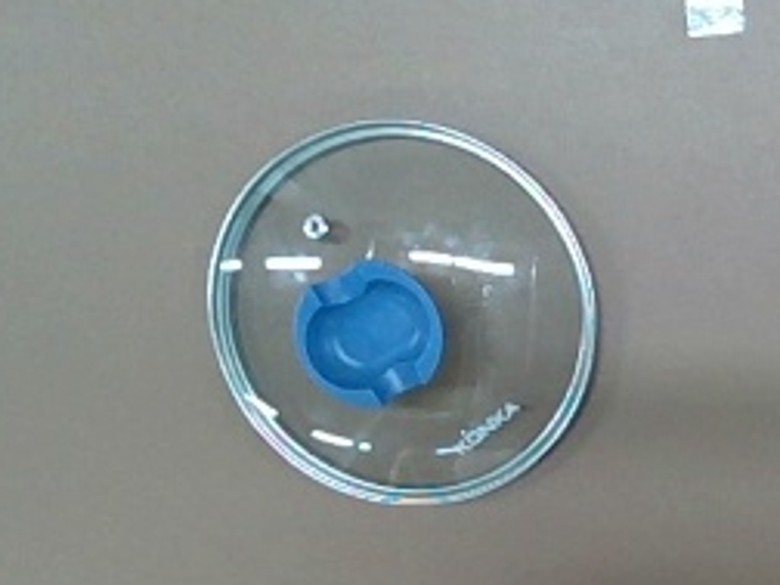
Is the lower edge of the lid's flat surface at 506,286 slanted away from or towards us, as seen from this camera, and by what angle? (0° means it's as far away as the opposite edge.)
5° away from us
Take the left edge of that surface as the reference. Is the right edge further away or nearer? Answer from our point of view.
nearer
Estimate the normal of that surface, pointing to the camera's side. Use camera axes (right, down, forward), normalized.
(-0.31, 0.10, -0.95)
